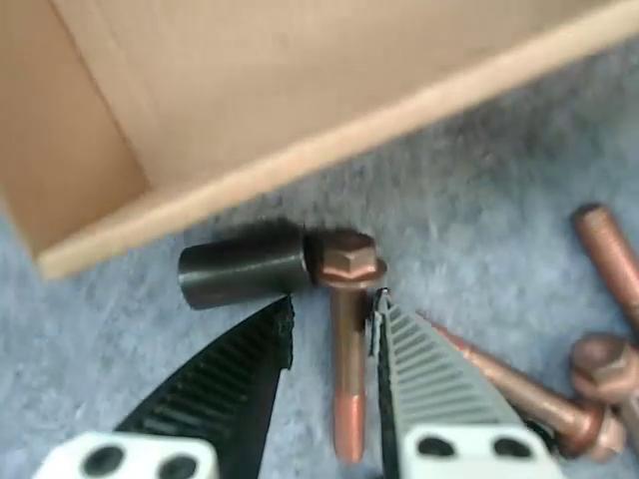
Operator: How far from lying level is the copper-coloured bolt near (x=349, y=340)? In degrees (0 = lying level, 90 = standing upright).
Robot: 3°
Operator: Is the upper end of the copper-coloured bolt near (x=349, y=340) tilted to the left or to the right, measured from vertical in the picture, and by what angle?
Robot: 1° to the right
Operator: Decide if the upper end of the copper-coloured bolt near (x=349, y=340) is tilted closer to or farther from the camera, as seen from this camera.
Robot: Closer to the camera
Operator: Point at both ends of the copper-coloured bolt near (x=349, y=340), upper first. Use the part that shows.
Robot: (x=351, y=231) and (x=348, y=462)
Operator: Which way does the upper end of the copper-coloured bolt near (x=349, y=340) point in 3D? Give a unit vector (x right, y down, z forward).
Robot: [-0.01, -0.94, -0.34]
